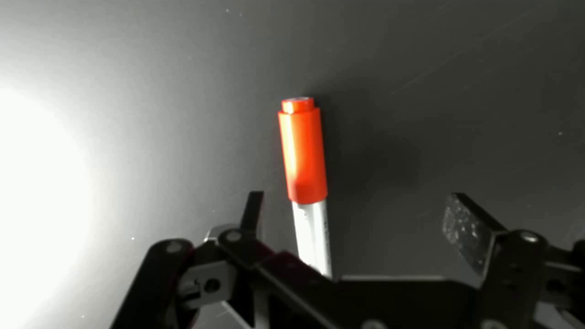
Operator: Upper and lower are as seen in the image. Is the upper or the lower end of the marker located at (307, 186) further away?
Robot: Lower.
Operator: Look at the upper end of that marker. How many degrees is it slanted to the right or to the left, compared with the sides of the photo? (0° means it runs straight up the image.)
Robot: Left by 6°.
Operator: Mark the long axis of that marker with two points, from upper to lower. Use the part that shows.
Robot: (298, 97) and (316, 278)
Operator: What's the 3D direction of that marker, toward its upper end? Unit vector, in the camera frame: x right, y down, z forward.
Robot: [-0.11, -0.93, -0.35]
